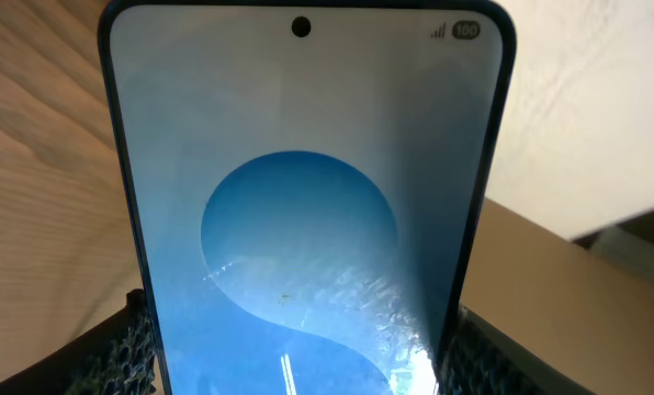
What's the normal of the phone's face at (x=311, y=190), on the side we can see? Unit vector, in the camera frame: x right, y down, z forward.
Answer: [0.00, 0.35, -0.94]
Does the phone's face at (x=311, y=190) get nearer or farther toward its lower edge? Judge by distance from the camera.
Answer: farther
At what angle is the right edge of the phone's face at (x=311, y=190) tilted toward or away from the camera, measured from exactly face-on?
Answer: toward by 3 deg
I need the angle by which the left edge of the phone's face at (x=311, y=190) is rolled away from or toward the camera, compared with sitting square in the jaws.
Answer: away by 3 deg
